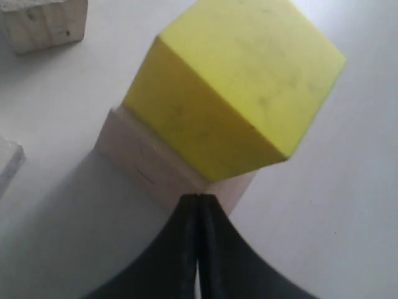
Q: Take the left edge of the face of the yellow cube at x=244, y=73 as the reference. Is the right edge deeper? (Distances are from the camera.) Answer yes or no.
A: yes
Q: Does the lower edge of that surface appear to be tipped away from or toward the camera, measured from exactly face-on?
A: toward the camera
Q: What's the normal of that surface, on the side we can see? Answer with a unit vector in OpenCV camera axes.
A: x=0.39, y=-0.25, z=-0.89
